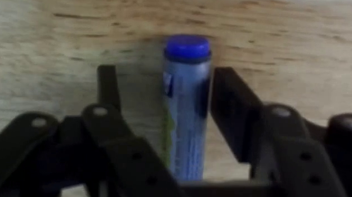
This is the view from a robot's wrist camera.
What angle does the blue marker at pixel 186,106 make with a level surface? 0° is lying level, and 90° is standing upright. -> 0°
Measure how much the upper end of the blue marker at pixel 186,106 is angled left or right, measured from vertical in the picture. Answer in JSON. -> {"direction": "right", "degrees": 4}
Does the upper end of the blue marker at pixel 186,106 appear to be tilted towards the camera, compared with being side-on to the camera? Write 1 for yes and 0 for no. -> 1
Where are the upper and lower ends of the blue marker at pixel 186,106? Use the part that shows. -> 191,35 and 181,181
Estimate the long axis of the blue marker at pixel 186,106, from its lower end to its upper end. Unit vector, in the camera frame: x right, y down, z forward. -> (0.06, -0.91, -0.41)
